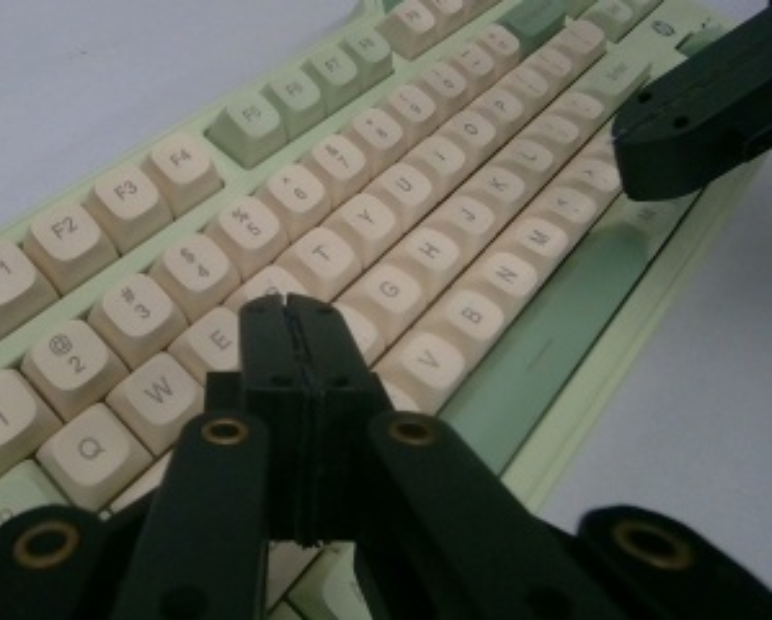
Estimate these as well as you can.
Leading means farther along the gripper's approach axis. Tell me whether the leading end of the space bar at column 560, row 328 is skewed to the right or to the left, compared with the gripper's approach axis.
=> Right
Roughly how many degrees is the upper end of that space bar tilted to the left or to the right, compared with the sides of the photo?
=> 37 deg right
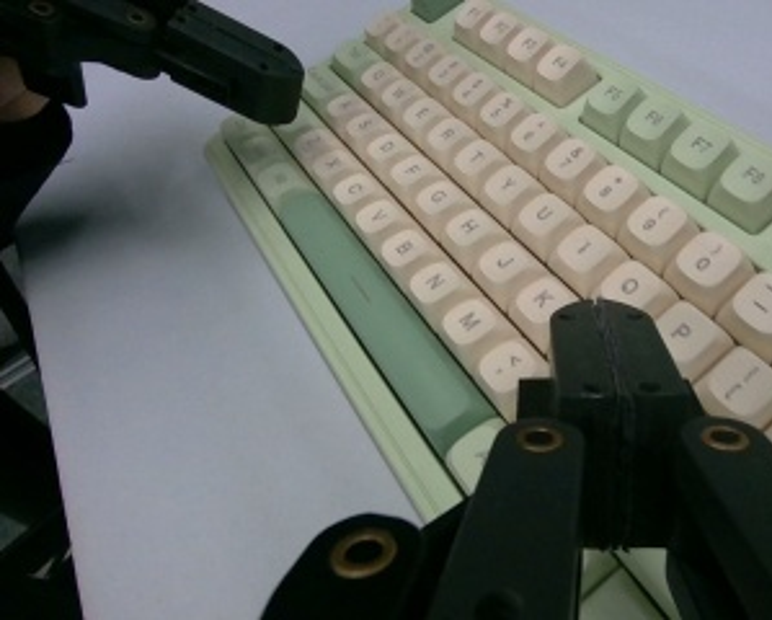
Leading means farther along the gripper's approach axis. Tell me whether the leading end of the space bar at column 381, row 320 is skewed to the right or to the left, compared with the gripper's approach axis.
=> Left
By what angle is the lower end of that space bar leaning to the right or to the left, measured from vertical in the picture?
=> 37 deg right
